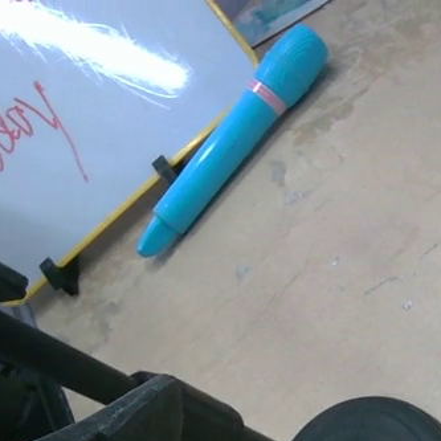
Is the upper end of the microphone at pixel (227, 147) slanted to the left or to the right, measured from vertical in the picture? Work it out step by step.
Ends: upper (318, 36); lower (140, 254)
Result: right

